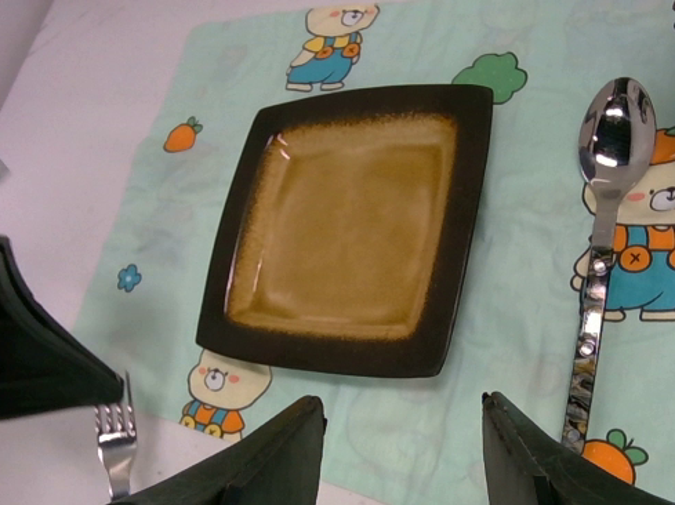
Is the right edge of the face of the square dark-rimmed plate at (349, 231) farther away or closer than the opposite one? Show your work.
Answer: Normal (right, down, forward): (-0.51, -0.38, -0.77)
Result: closer
